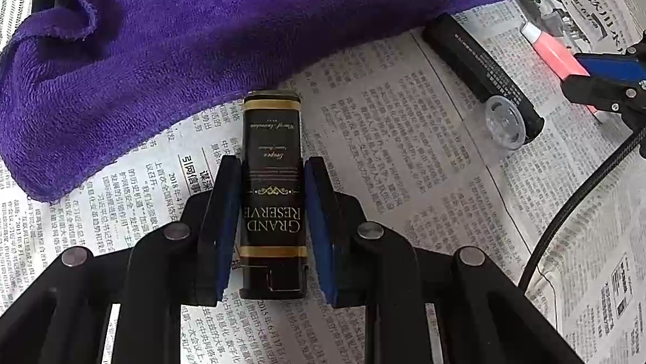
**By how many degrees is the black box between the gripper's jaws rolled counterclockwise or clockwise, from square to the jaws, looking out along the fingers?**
CCW by 1°

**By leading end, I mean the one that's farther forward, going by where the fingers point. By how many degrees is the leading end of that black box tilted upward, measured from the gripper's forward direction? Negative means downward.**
49

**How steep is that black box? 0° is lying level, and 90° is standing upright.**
0°

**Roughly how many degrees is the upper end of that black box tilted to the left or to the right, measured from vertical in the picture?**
Left by 1°

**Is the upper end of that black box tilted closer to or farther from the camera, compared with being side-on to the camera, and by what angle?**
Farther by 7°

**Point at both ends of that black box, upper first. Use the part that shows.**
(271, 91) and (273, 300)

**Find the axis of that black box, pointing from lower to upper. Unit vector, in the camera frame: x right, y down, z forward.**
[-0.05, -0.99, 0.15]

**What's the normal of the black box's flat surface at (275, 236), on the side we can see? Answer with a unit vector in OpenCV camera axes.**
[0.18, -0.11, -0.98]

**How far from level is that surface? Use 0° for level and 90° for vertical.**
3°

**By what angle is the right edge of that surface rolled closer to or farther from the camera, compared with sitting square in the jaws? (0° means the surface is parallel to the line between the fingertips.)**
Farther by 1°

